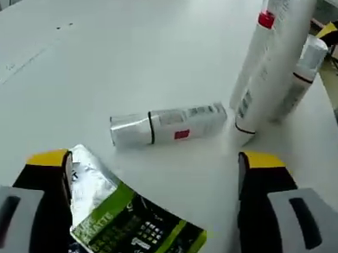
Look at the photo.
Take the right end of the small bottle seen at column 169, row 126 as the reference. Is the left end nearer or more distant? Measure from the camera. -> Nearer
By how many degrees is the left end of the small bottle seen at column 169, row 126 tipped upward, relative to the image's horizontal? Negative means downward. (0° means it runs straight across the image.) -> -8
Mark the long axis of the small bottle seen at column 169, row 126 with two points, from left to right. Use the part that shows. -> column 111, row 133 and column 226, row 116
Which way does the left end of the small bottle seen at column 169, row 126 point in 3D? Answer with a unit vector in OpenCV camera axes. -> [-0.98, 0.14, -0.16]
